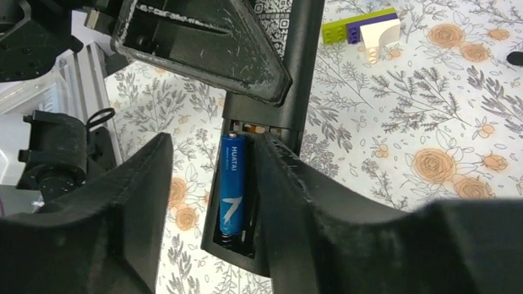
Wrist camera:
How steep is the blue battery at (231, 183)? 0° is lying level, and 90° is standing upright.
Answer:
33 degrees
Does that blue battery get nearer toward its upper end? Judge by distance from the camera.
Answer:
yes
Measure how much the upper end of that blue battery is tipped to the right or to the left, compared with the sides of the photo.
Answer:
0 degrees
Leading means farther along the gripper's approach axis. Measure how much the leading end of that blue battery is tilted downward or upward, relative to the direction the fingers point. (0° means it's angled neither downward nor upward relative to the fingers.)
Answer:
up by 40 degrees
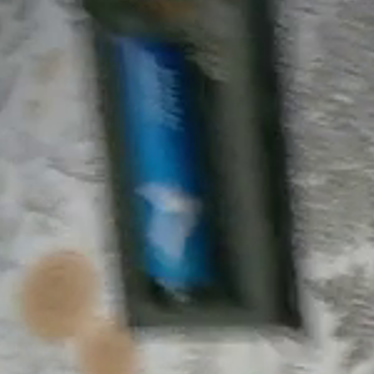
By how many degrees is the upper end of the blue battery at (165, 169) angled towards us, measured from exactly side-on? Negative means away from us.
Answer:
1
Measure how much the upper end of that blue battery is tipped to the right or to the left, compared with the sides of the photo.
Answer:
left by 8 degrees
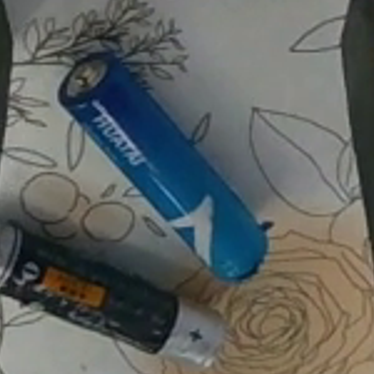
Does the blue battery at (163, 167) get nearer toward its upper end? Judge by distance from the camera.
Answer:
yes
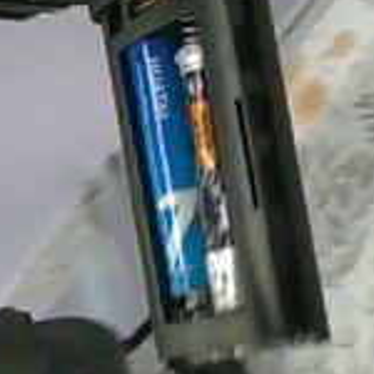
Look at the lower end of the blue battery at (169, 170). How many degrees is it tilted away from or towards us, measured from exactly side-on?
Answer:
towards by 10 degrees
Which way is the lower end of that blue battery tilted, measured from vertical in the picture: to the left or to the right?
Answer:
right
